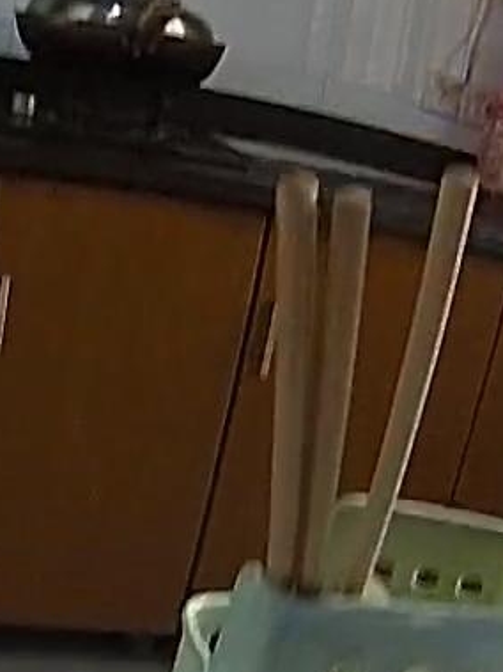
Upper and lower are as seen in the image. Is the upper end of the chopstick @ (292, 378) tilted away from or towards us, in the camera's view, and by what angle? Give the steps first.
Ends: upper (295, 170); lower (281, 587)
Axis, lower to upper (right, down, forward): (0.01, -0.77, -0.64)
Result: Towards by 44 degrees
